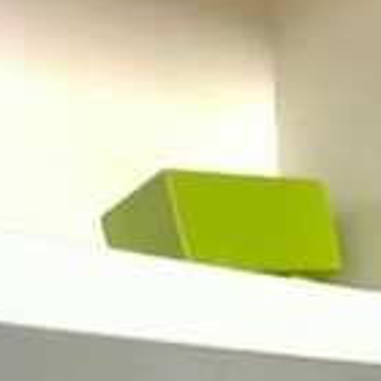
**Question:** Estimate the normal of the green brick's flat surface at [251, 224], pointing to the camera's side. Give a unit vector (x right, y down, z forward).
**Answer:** x=0.37, y=-0.29, z=-0.88

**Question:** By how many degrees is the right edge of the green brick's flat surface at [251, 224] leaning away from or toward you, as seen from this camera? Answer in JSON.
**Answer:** {"direction": "away", "degrees": 25}

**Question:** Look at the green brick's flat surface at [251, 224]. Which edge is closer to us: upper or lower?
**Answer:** lower

